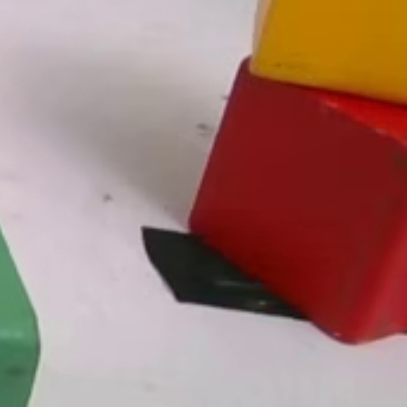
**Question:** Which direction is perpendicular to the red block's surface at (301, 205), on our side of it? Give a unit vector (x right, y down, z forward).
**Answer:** x=-0.66, y=0.25, z=-0.71

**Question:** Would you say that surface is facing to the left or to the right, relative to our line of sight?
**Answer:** Left.

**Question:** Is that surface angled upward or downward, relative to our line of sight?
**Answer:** Down.

